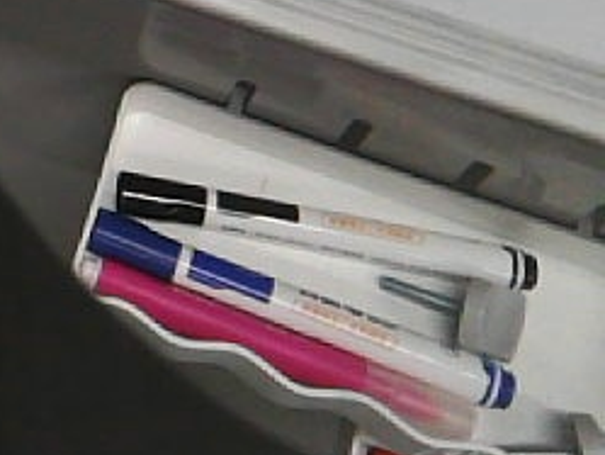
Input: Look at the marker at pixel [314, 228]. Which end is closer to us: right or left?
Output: Left.
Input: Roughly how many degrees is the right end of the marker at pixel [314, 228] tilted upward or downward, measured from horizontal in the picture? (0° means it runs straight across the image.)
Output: Down by 11°.
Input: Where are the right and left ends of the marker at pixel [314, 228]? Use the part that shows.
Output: [538, 272] and [116, 188]
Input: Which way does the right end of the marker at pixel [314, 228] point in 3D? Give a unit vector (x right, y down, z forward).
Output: x=0.96, y=0.14, z=0.22
